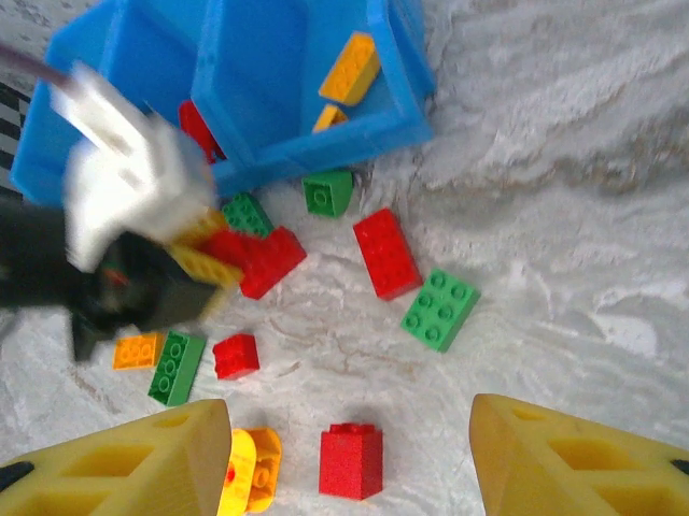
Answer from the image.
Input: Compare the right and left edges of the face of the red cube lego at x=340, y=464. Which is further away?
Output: The left edge.
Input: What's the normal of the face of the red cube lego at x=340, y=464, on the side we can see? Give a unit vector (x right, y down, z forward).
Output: x=-0.49, y=-0.26, z=-0.83
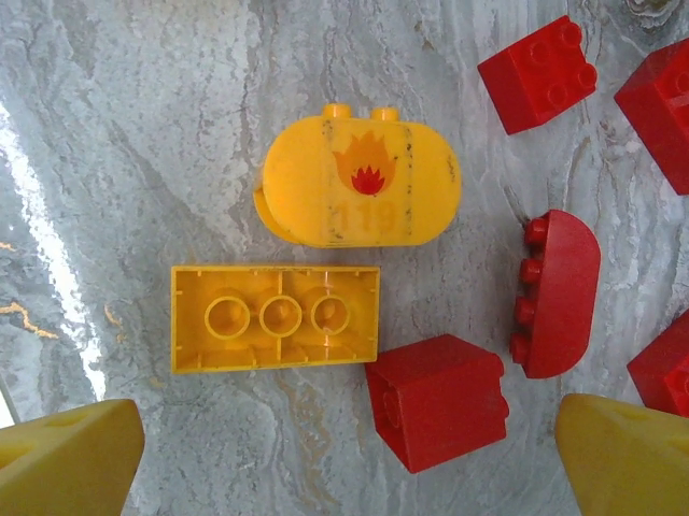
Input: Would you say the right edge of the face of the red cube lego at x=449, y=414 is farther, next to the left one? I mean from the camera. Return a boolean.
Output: True
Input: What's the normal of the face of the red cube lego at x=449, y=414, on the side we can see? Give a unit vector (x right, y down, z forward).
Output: x=0.29, y=0.04, z=-0.96
